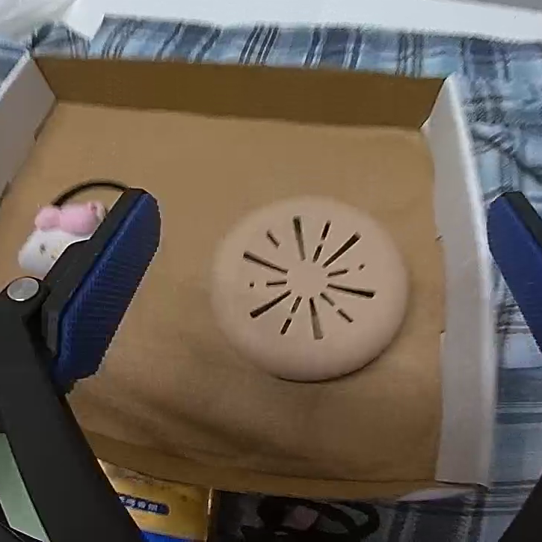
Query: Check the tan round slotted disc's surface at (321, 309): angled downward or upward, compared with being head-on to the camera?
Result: Up.
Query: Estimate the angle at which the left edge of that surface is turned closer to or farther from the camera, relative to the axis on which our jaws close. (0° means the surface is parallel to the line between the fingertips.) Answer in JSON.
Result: {"direction": "farther", "degrees": 3}
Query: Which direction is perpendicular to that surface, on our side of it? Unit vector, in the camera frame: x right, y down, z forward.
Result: [-0.14, -0.36, -0.92]
